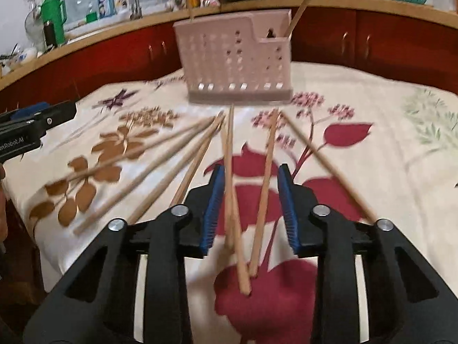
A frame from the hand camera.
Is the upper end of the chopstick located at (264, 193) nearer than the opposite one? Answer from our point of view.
No
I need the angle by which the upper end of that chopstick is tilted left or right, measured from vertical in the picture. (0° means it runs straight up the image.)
Right by 8°
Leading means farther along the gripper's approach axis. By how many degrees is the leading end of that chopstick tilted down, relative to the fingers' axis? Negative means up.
-16
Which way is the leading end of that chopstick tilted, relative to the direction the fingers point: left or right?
Right
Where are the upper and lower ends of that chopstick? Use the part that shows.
(275, 108) and (252, 276)
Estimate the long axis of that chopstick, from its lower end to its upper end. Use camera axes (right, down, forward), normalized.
x=0.23, y=-0.70, z=0.68
